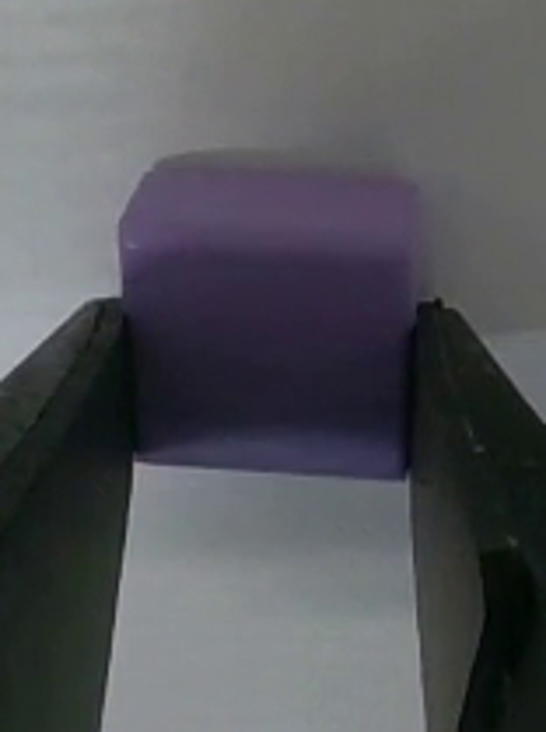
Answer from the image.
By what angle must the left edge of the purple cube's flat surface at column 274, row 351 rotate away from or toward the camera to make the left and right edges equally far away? turn it toward the camera by 6 degrees
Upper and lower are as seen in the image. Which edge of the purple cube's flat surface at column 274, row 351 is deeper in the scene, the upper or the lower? the lower edge
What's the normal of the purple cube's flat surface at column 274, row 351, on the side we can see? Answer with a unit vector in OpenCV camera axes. x=-0.09, y=0.50, z=-0.86
